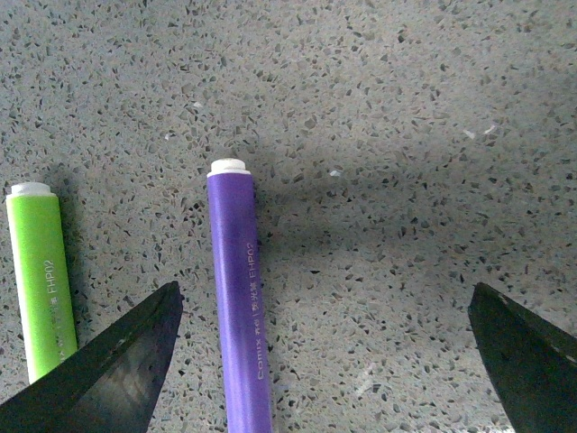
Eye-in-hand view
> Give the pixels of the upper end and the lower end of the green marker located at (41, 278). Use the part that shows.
(27, 182) and (55, 375)
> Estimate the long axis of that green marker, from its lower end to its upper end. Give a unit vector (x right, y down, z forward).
[-0.14, -0.99, 0.02]
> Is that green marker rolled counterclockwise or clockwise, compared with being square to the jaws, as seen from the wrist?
counterclockwise
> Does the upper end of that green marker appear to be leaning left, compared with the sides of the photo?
yes
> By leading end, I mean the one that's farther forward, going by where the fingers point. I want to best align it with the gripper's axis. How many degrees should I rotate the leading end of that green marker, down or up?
turn it down by 60 degrees
